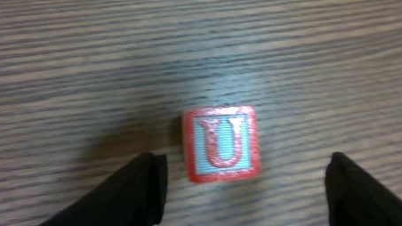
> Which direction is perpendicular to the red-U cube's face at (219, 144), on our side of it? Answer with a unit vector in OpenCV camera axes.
x=0.07, y=-0.03, z=-1.00
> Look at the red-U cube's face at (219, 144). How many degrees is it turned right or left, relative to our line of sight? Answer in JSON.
{"direction": "right", "degrees": 7}
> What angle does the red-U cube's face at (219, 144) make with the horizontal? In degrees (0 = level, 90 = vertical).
1 deg.
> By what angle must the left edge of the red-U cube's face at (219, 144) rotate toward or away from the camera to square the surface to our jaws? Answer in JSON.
{"turn": "away", "degrees": 10}
